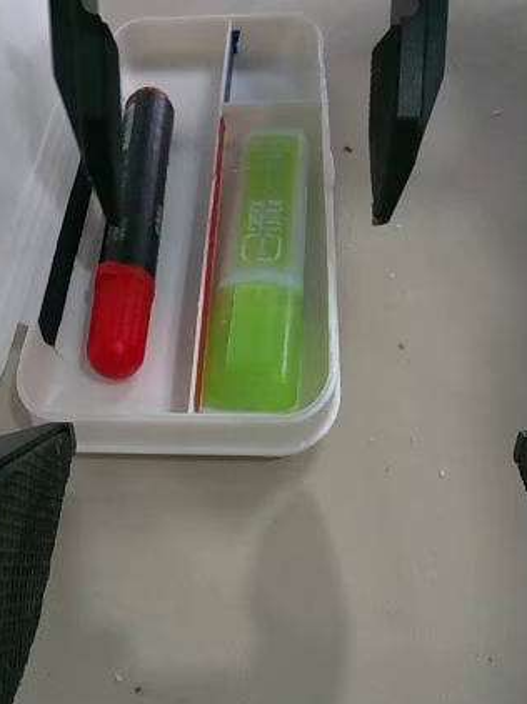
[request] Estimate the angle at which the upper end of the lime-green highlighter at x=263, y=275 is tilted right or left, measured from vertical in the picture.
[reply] right by 7 deg
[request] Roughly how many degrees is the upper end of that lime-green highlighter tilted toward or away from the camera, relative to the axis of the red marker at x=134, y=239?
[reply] away by 4 deg
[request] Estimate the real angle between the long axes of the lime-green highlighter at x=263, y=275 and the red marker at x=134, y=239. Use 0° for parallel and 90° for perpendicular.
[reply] 5 deg
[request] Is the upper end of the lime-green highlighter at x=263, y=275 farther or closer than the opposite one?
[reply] farther
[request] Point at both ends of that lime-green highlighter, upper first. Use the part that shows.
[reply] x=280, y=127 and x=247, y=413
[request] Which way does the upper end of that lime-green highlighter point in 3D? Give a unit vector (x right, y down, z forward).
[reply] [0.08, -0.80, 0.59]
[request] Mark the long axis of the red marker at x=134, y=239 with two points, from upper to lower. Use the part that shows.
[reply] x=157, y=89 and x=113, y=379
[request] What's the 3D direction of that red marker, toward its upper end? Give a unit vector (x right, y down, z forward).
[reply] [0.02, -0.84, 0.54]
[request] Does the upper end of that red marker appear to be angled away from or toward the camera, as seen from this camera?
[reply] away
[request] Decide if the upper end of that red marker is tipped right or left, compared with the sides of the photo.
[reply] right
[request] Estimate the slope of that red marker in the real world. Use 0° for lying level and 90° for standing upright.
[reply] 4 deg
